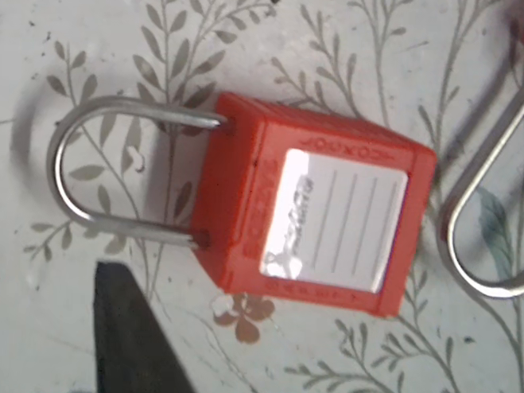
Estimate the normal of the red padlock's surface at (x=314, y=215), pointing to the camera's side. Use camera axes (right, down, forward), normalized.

(0.45, 0.38, -0.80)

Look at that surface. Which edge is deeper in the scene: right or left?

The right edge.

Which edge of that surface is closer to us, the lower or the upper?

The upper edge.

